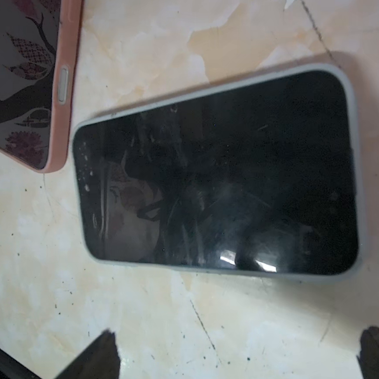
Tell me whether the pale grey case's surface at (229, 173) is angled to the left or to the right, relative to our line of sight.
Left
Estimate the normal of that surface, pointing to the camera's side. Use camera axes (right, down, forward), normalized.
(-0.59, 0.13, -0.80)
